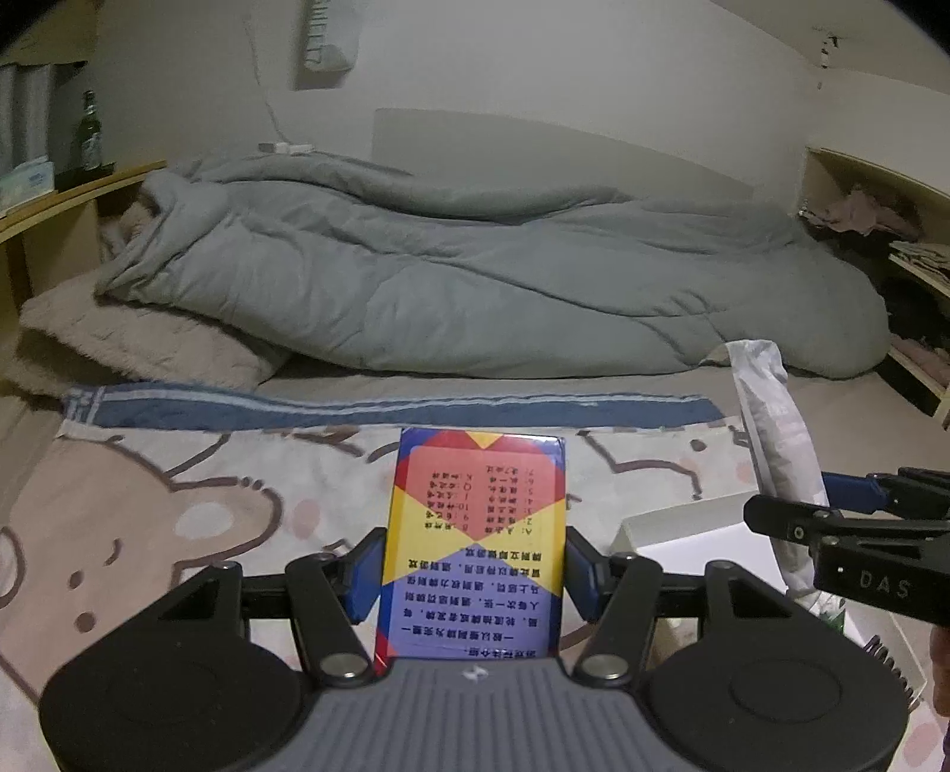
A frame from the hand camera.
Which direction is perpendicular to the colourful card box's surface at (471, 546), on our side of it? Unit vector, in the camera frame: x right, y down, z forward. x=0.00, y=-0.49, z=-0.87
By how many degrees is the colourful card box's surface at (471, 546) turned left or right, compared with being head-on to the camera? 0°
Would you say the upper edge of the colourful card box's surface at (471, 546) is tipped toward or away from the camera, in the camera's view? away
